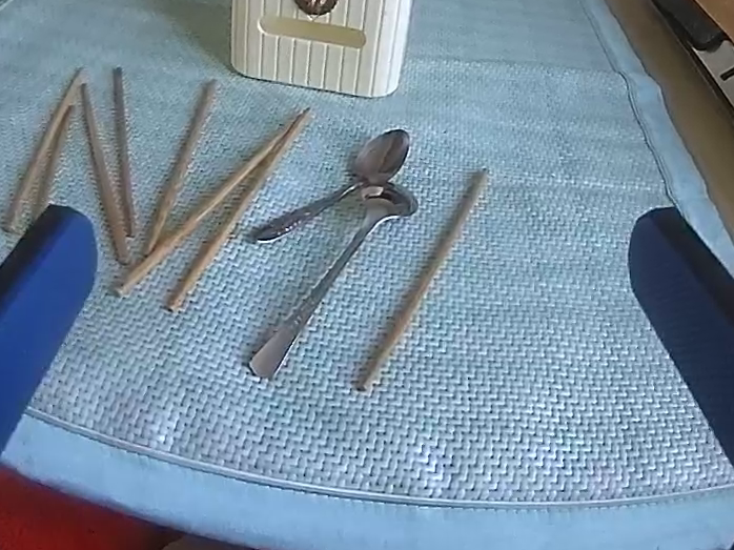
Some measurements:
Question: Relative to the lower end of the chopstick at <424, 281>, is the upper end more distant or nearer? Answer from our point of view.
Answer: more distant

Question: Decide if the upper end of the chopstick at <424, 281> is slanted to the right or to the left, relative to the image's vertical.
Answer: right

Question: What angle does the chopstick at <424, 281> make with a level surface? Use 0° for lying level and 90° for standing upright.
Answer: 1°

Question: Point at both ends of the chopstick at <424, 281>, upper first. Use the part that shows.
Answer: <484, 170> and <359, 390>

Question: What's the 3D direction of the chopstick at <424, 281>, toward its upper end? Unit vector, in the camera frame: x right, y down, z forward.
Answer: (0.41, -0.62, 0.67)

